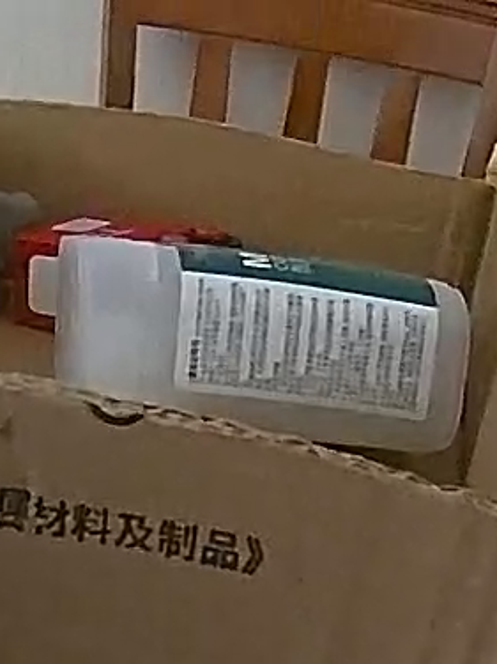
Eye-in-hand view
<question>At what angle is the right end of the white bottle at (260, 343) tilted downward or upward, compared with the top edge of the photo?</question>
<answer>Downward by 11°</answer>
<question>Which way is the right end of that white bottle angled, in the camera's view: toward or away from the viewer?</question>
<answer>Away from the viewer</answer>
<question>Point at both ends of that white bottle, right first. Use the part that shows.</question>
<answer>(465, 390) and (53, 311)</answer>
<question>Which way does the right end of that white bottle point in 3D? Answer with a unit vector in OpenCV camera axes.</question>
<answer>x=0.97, y=0.17, z=0.16</answer>
